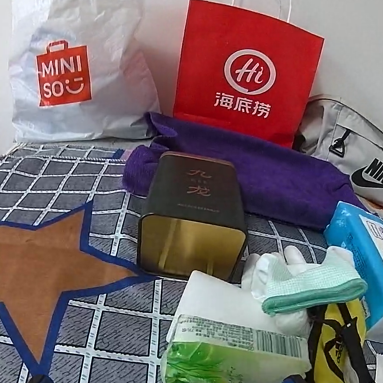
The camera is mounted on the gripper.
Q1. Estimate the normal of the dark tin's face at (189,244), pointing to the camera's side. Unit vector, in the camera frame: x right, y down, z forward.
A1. (-0.05, 0.51, -0.86)

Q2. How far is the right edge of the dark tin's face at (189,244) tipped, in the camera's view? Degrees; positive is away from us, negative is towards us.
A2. -4

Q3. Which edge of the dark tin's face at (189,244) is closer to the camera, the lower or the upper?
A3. the upper edge

